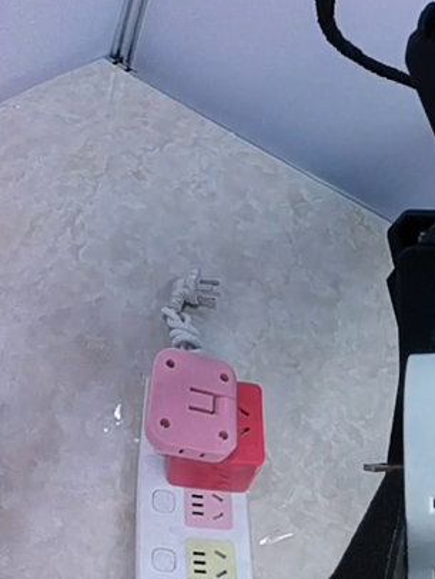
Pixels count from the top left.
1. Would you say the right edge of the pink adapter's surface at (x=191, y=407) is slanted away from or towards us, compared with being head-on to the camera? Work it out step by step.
Normal (right, down, forward): (0.34, -0.58, -0.74)
Result: away
